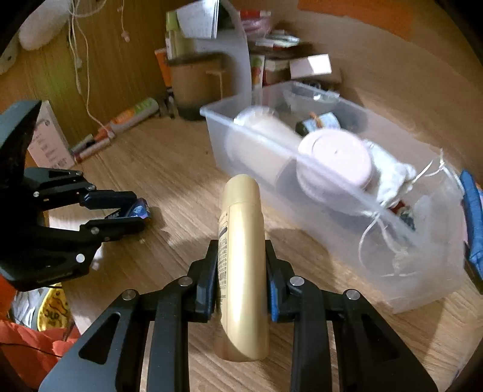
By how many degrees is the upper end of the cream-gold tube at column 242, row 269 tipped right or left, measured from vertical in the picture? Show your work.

Ends: upper column 241, row 174; lower column 243, row 361
Result: 1° left

